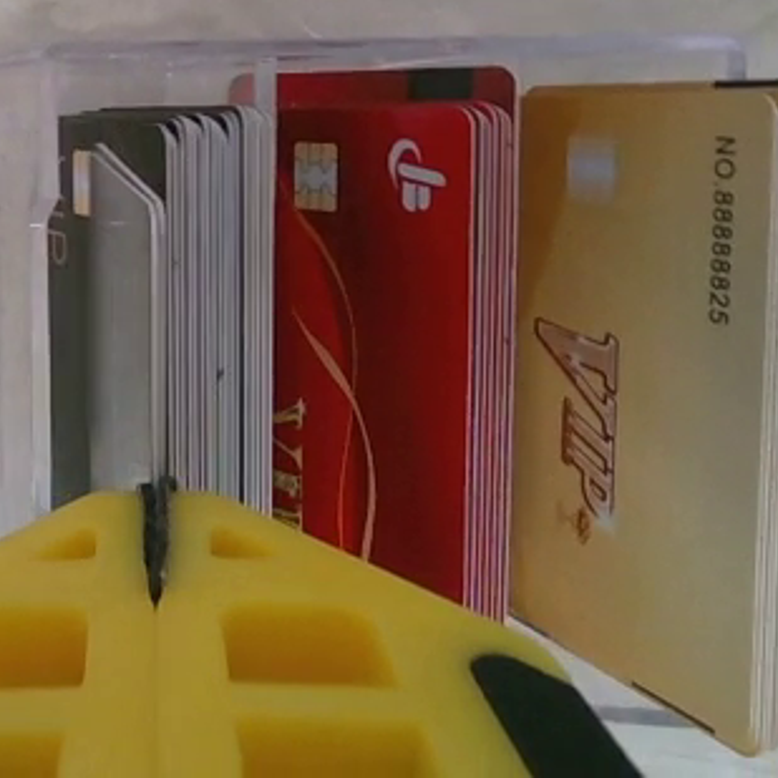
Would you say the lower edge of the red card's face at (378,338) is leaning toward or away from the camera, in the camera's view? Away from the camera
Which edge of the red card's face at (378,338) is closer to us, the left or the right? The right edge
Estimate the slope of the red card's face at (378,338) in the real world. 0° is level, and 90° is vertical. 50 degrees
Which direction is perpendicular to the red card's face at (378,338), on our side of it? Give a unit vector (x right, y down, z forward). (-0.54, 0.21, -0.82)
